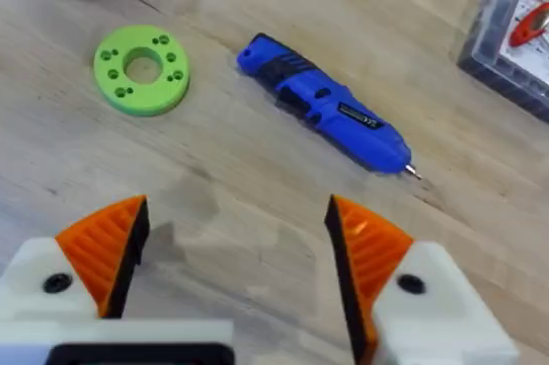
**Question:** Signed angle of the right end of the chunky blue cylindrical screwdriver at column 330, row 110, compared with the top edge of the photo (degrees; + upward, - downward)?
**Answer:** -39

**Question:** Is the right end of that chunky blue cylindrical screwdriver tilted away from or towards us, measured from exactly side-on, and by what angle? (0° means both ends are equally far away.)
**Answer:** 7° away from us

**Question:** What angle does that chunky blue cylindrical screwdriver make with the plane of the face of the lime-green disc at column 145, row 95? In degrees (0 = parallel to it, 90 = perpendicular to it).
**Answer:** 2°

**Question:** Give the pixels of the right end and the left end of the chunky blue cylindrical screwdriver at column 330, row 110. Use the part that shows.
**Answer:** column 418, row 180 and column 247, row 43

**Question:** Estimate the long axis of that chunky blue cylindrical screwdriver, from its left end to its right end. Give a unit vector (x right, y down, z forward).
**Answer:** (0.77, 0.62, 0.12)

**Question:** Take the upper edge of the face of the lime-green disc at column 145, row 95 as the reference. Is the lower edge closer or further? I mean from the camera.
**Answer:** closer

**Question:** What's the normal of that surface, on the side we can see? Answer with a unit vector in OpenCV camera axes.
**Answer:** (0.31, -0.15, -0.94)

